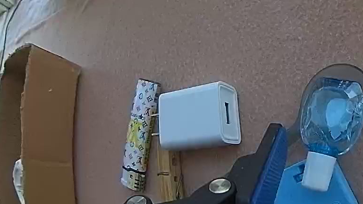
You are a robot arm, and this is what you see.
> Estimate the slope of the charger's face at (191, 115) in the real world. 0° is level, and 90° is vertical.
2°
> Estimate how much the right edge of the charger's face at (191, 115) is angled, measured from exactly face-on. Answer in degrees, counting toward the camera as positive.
37
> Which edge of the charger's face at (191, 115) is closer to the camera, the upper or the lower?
the lower edge
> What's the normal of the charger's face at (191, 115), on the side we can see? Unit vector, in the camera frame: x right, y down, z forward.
x=-0.62, y=-0.17, z=-0.76
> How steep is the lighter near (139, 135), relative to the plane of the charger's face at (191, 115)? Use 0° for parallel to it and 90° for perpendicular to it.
1°
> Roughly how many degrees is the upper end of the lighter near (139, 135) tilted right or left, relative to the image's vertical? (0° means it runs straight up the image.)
right by 8°
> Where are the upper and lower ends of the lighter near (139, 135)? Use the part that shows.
(149, 80) and (134, 191)
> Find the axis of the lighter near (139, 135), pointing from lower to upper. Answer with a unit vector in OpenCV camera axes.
x=0.21, y=-0.98, z=0.03
